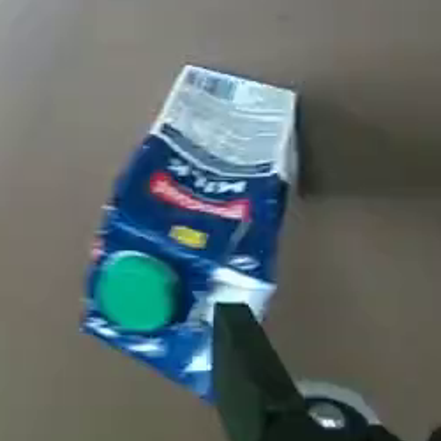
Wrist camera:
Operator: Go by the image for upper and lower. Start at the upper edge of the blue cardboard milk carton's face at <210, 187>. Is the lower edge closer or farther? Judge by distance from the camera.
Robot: Closer.
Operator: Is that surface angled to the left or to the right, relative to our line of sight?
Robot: Right.
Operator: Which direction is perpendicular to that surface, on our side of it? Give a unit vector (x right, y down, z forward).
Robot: x=0.27, y=-0.79, z=-0.55
